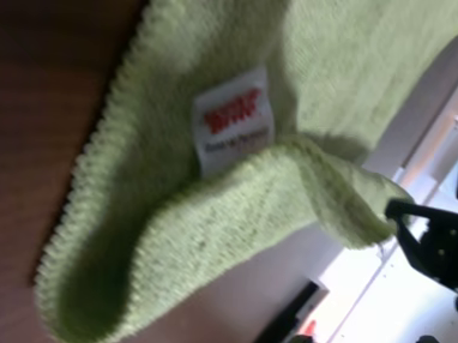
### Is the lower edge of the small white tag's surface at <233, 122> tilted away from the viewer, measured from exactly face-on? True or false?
True.

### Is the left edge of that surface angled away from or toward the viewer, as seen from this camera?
Toward.

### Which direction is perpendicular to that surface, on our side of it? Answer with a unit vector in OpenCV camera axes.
(0.64, 0.46, -0.62)

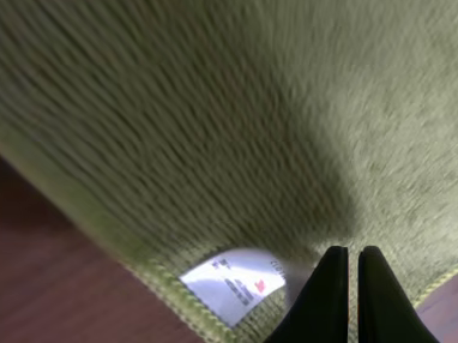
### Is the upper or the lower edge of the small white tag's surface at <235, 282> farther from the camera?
Lower.

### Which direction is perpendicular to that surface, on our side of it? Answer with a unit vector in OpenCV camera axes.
(0.06, 0.51, -0.85)

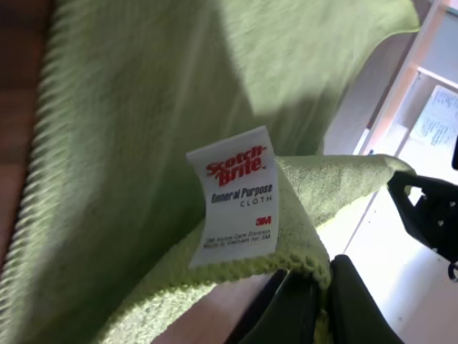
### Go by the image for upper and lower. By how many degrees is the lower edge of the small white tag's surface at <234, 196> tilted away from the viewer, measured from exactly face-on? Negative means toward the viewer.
-36

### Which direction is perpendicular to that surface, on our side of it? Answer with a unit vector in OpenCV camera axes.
(-0.41, -0.59, -0.69)

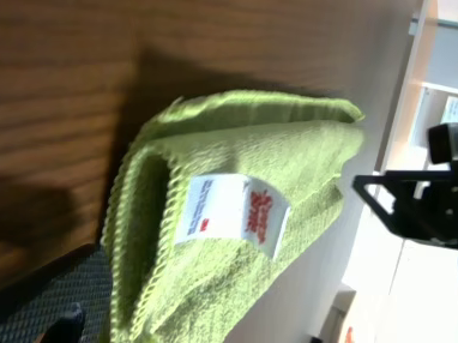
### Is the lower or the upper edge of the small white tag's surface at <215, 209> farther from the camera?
Lower.

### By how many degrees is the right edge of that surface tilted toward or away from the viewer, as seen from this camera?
Away by 50°.

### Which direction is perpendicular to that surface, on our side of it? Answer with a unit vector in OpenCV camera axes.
(0.74, 0.28, -0.61)

